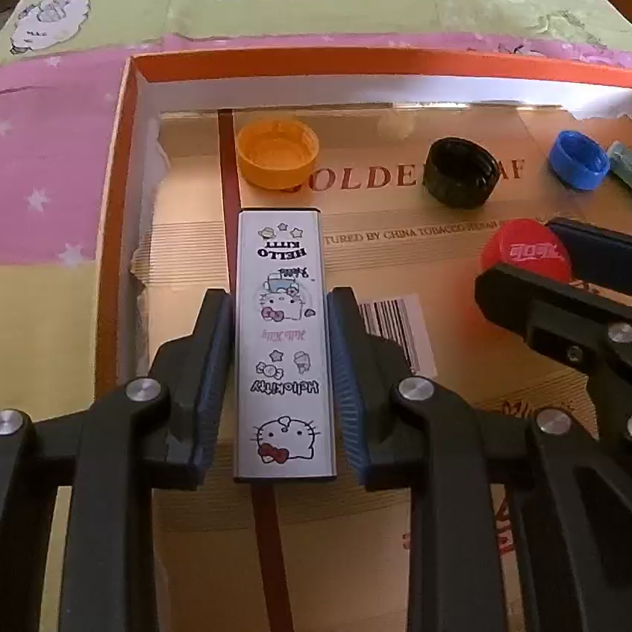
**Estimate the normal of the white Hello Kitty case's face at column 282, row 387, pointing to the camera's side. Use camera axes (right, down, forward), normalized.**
(0.08, -0.26, -0.96)

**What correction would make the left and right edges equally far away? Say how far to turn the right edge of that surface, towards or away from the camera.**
Turn it towards the camera by 1 degree

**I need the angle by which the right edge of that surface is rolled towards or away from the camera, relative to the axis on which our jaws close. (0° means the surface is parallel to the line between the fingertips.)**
0 degrees

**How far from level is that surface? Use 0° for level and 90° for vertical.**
8 degrees

